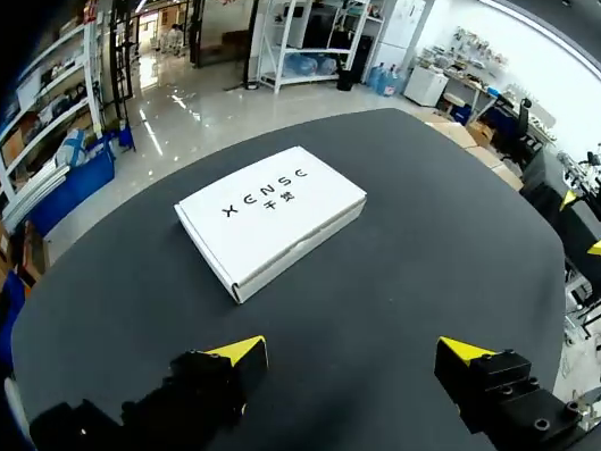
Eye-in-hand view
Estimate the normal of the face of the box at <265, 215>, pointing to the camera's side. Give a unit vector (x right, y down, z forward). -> x=0.06, y=-0.65, z=-0.76
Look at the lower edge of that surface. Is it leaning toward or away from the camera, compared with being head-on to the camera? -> toward the camera
